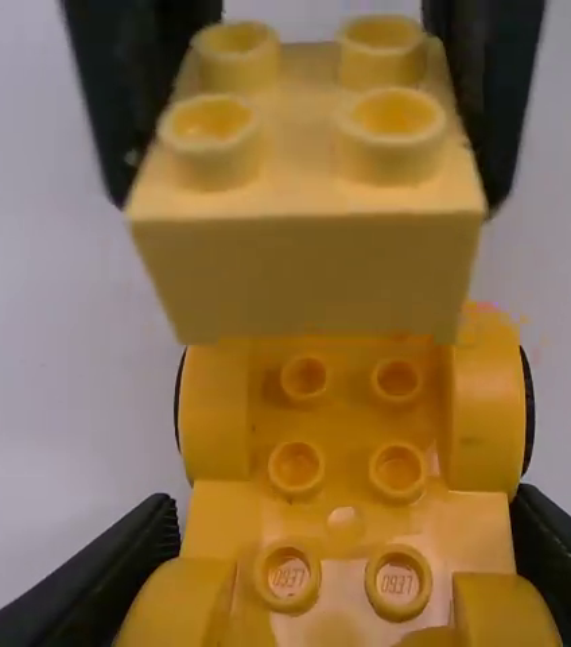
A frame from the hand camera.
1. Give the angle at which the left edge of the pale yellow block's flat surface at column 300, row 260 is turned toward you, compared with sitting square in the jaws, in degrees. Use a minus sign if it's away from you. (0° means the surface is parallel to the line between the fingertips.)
0
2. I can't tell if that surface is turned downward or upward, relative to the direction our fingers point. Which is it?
Down.
